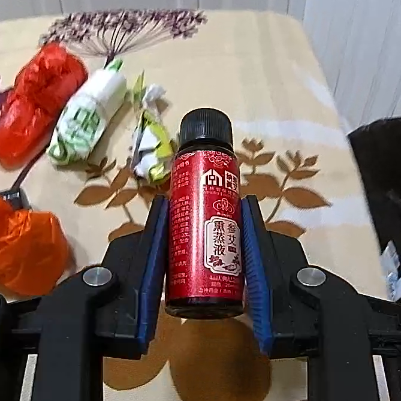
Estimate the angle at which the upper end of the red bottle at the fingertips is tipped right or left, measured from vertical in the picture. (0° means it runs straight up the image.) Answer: 1 degree left
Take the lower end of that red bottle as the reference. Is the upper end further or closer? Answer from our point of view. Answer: further
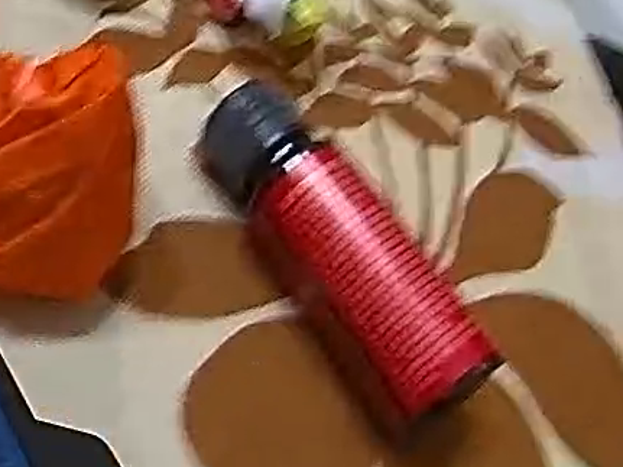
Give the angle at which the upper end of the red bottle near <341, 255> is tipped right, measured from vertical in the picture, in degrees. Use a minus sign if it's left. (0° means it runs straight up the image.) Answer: -37
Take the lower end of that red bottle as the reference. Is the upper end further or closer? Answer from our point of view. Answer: further
